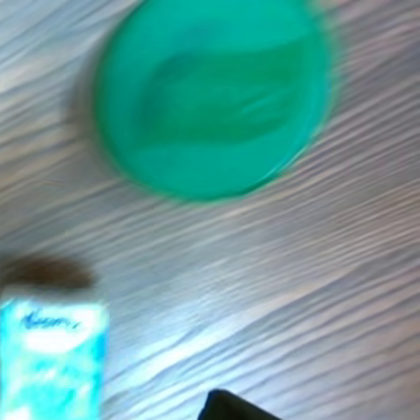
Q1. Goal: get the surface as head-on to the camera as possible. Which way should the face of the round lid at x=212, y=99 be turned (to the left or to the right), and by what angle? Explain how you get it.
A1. Normal (right, down, forward): [0.34, 0.23, -0.91]
Result: Turn it left by 20°

